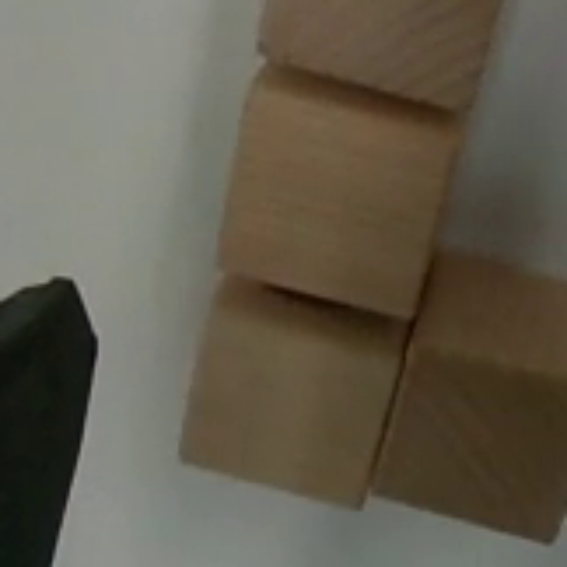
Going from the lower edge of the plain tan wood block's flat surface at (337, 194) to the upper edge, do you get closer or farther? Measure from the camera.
closer
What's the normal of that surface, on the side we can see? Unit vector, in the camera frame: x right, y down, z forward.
[-0.21, 0.48, -0.85]
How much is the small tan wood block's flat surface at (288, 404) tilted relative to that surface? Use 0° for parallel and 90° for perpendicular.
1 degree
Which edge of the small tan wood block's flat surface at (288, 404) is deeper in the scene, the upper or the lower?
lower
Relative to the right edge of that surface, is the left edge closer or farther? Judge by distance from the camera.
farther
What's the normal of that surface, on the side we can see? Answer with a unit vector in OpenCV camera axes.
[-0.23, 0.48, -0.85]
